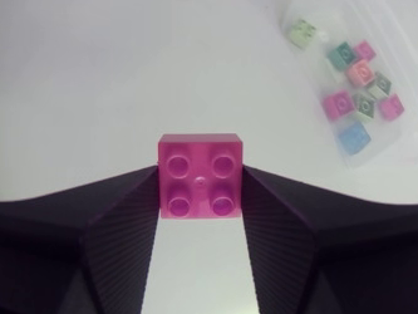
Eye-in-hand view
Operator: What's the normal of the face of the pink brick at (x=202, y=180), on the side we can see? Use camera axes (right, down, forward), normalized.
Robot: (0.06, 0.18, -0.98)
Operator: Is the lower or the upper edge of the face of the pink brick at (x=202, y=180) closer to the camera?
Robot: the upper edge
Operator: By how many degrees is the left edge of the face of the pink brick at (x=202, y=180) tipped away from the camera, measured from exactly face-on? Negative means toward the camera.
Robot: -2
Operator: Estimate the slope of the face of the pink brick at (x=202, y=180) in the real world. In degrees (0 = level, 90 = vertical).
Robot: 21 degrees
